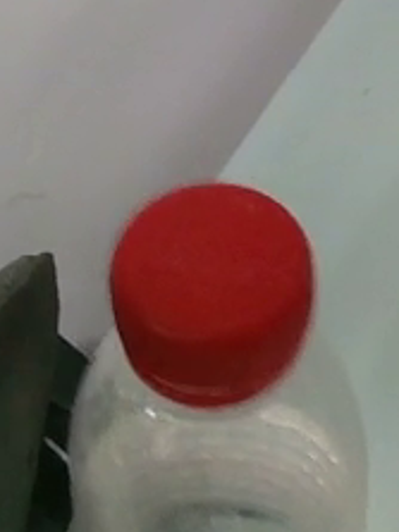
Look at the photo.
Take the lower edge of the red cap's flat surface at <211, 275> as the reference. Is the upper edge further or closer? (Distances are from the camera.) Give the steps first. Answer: Normal (right, down, forward): x=-0.09, y=-0.40, z=-0.91
Result: further
